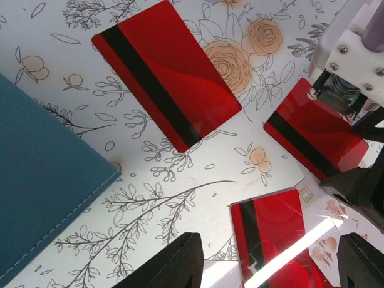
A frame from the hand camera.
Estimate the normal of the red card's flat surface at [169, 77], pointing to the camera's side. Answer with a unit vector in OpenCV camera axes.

x=0.13, y=-0.01, z=-0.99

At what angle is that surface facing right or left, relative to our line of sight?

right by 3 degrees

